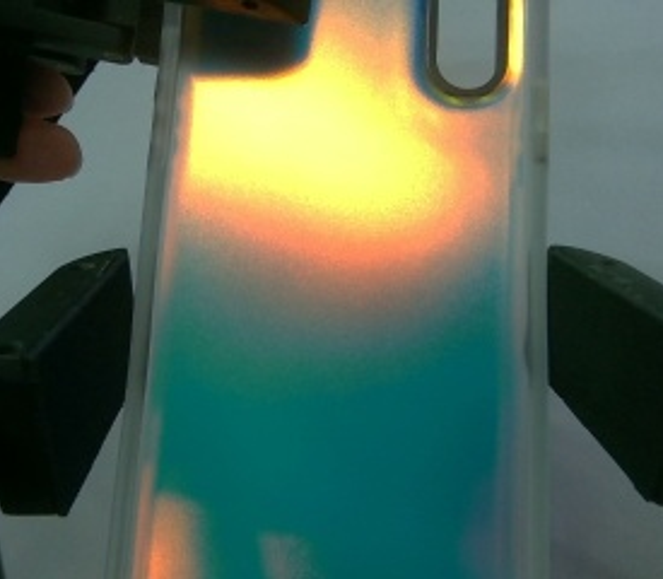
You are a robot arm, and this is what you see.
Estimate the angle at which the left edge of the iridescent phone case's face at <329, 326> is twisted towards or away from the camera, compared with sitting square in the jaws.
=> 2° away
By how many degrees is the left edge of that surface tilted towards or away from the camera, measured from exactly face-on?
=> 2° towards
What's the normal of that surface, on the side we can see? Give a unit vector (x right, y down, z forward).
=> x=0.04, y=-0.12, z=-0.99
